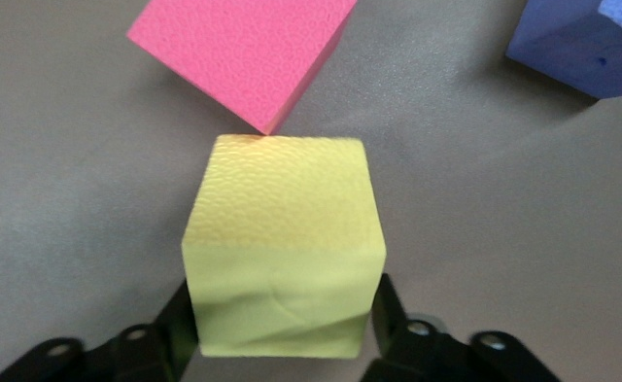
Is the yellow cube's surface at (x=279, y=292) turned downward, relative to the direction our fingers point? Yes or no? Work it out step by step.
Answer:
Normal (right, down, forward): [0.02, 0.61, -0.79]
Fingers: [0.00, -0.22, 0.98]
Result: Yes.
